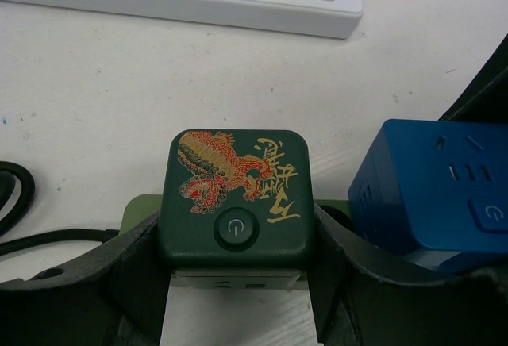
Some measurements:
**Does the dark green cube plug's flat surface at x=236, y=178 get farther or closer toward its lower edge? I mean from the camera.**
Closer

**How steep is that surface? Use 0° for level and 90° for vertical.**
10°

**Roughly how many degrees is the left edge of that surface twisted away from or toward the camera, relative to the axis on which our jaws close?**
Toward by 1°

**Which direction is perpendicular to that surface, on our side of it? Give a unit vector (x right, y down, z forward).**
[0.02, -0.42, -0.91]

